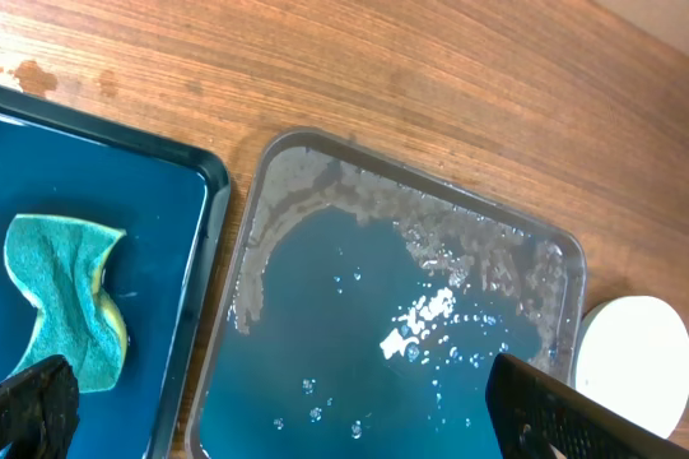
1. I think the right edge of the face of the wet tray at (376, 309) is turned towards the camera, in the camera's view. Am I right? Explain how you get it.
Normal (right, down, forward): x=0.48, y=-0.02, z=-0.87
Result: No.
